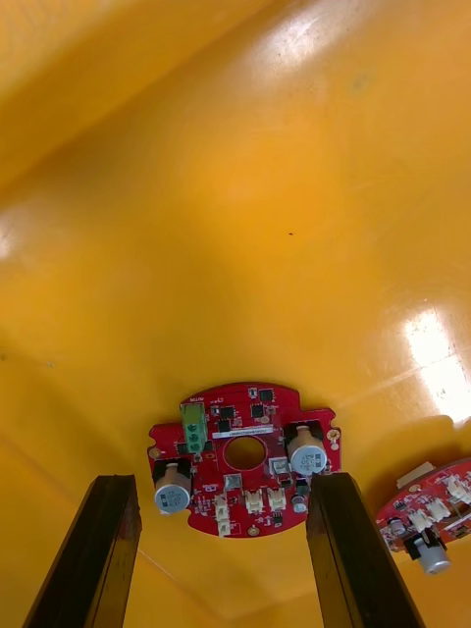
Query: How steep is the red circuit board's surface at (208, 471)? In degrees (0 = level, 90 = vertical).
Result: 8°.
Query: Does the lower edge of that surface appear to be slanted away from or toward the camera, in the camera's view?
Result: Away.
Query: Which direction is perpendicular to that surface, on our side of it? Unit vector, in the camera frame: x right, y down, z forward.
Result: (0.02, 0.35, -0.94)
